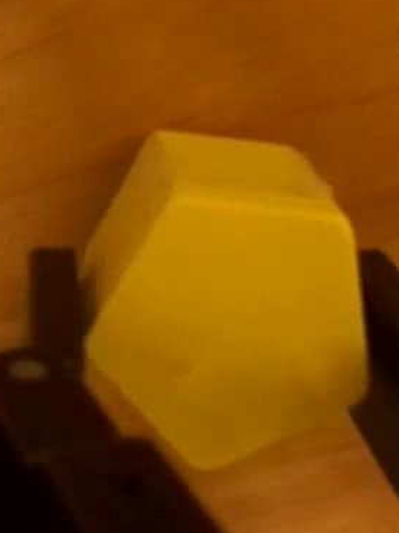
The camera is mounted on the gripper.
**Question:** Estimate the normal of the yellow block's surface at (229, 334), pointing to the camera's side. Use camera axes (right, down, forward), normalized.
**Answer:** x=0.09, y=0.34, z=-0.94

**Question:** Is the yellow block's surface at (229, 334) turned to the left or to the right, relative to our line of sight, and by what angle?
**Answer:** 7° right.

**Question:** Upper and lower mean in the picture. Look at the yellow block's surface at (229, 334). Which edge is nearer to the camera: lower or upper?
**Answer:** Upper.

